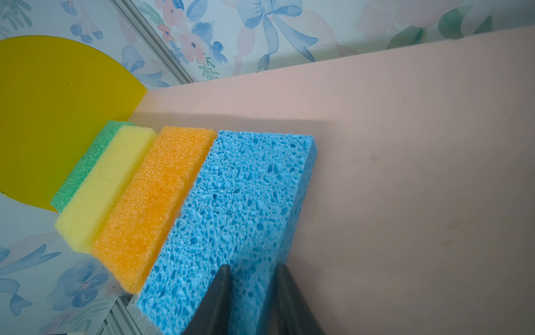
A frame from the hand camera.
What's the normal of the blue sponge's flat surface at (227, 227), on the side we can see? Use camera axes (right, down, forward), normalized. (-0.34, -0.48, -0.81)
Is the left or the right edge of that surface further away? left
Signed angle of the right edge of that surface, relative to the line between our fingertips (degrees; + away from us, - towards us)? -24
